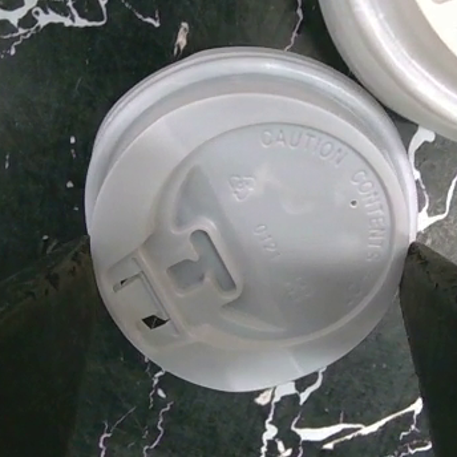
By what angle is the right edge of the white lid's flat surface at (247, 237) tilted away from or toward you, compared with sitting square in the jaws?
away by 3 deg
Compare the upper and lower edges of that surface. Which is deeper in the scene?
lower
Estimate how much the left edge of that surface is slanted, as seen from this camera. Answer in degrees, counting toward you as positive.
2
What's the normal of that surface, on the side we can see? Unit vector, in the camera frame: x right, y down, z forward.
[0.00, 0.37, -0.93]
